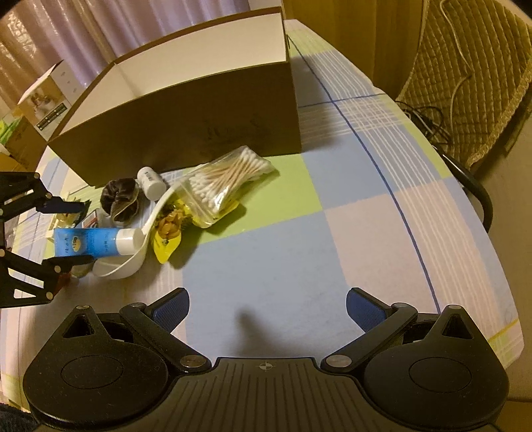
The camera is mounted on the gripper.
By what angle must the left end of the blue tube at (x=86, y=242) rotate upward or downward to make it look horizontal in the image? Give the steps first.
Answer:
Ends: left (x=54, y=242); right (x=119, y=242)
Result: 0 deg
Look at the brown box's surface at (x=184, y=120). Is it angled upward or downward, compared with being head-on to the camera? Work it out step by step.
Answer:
Normal (right, down, forward): (-0.02, 0.88, -0.48)
Result: downward
